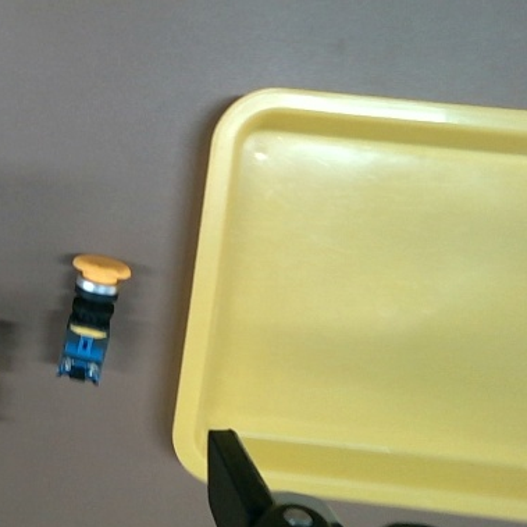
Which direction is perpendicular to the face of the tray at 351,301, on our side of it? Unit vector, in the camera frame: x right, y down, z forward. (0.26, 0.21, -0.94)
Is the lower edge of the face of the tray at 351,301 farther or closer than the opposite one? Farther
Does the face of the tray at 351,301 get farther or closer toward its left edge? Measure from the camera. Closer
